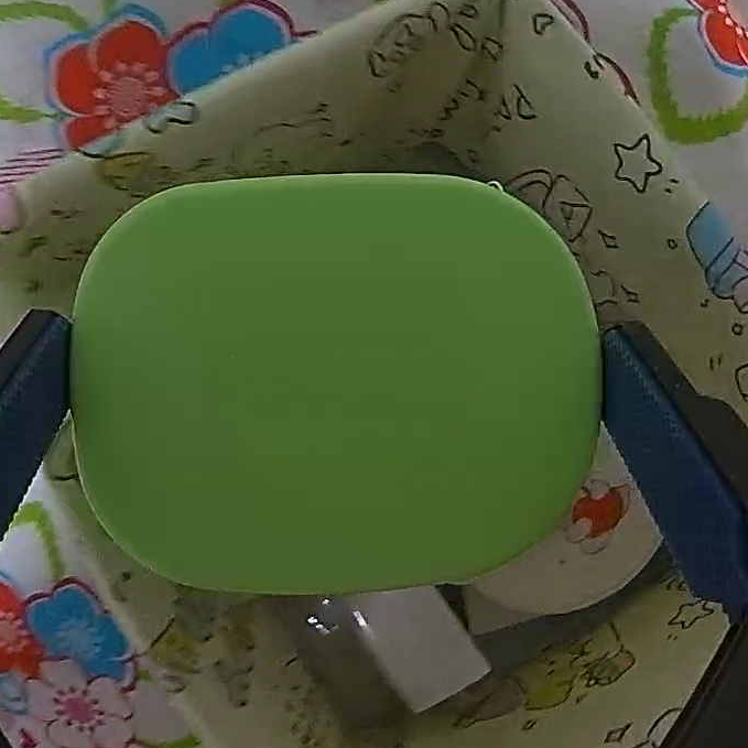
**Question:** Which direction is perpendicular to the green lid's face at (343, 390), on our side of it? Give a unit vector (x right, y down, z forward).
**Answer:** [0.08, 0.07, -0.99]

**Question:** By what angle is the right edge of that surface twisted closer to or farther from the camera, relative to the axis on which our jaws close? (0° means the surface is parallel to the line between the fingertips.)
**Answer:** 0°

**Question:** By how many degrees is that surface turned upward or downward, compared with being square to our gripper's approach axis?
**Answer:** 32° upward

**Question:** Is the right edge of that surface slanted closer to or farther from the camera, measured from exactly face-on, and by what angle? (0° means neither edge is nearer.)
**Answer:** 2° farther from the camera

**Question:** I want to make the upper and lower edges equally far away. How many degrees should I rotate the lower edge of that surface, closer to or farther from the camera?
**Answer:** turn it 5° closer to the camera

